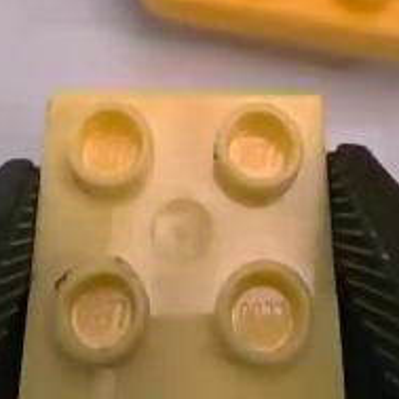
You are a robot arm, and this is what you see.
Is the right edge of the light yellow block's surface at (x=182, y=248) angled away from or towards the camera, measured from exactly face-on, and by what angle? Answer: away from the camera by 1 degree
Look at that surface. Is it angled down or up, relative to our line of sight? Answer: up
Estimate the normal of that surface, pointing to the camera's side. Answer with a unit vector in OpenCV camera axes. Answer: [0.03, -0.24, -0.97]
